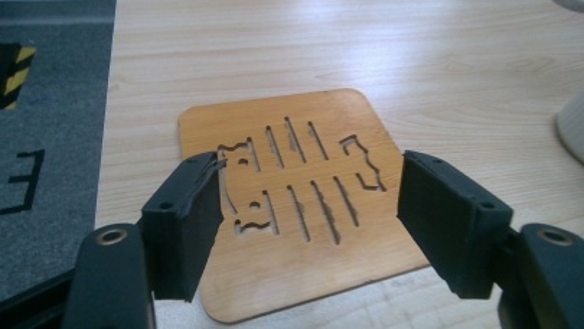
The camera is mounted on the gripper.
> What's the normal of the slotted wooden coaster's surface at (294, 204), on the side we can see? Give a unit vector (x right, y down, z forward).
(0.13, -0.57, -0.81)
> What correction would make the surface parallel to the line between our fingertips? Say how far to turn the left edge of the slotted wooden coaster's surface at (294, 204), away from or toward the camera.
turn it 6° away from the camera
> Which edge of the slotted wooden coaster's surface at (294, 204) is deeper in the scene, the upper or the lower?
the upper edge
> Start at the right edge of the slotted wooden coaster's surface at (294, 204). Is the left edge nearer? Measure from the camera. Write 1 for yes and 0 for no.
1
